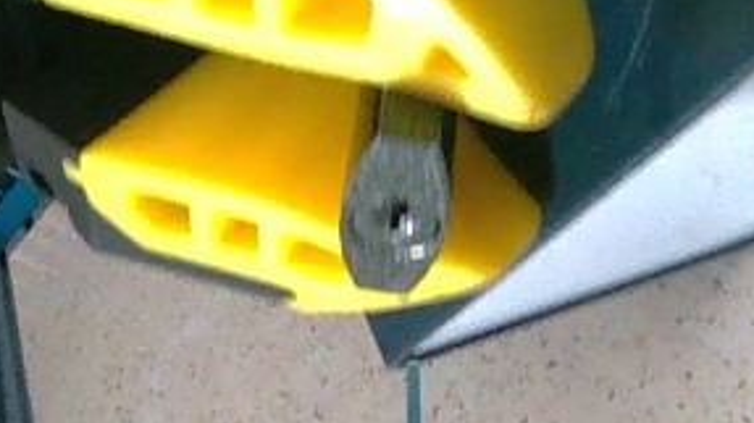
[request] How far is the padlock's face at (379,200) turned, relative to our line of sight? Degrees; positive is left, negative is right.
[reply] 9
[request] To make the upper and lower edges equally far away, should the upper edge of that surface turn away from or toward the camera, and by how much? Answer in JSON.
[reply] {"turn": "away", "degrees": 44}
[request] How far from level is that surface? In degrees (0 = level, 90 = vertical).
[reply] 80°
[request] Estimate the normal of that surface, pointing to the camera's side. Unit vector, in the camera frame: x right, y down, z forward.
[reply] x=-0.11, y=0.69, z=-0.71
